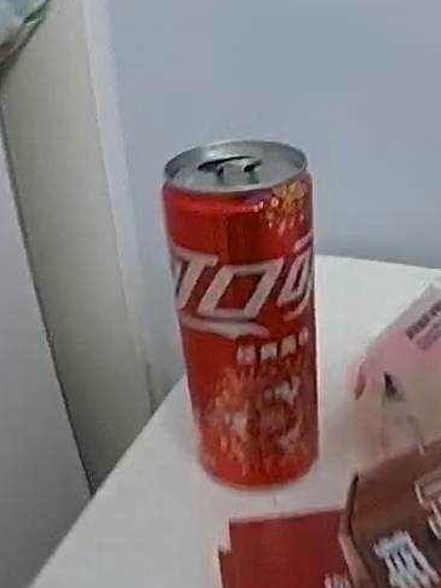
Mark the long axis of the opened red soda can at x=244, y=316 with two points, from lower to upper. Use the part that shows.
x=263, y=490 and x=228, y=141
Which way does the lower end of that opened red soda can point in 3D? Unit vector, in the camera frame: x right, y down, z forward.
[0.10, 0.87, 0.49]
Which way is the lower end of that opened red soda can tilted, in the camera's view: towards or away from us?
Away.
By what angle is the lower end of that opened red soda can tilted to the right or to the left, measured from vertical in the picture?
Right by 6°.
